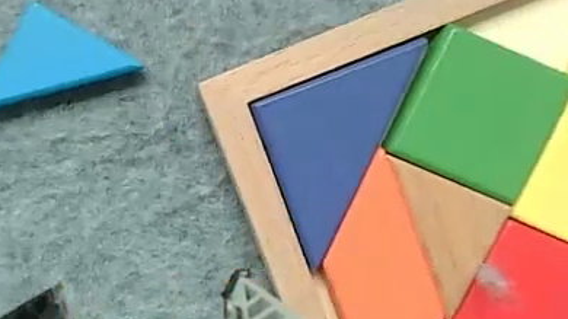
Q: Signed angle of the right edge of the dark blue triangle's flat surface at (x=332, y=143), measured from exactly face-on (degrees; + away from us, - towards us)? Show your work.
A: Normal (right, down, forward): x=0.18, y=0.04, z=-0.98
Result: 14
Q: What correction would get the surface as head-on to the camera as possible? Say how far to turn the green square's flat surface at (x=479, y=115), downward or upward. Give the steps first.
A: Normal (right, down, forward): x=0.20, y=0.05, z=-0.98
Result: 0 degrees
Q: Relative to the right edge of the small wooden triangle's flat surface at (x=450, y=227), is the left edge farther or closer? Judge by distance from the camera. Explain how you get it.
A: Normal (right, down, forward): x=0.19, y=0.06, z=-0.98
Result: closer
